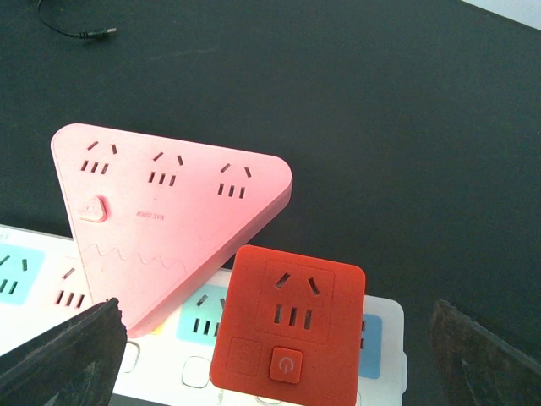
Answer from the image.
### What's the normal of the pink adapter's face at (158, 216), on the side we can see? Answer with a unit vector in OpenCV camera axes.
(0.06, -0.40, -0.91)

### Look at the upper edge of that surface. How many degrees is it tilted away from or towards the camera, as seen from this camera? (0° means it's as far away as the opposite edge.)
away by 22 deg

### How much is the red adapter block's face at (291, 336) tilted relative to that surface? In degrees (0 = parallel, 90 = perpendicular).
0 deg

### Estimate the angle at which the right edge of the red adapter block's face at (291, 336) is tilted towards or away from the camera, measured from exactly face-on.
away by 6 deg

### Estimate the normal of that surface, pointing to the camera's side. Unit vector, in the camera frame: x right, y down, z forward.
(0.05, -0.40, -0.91)

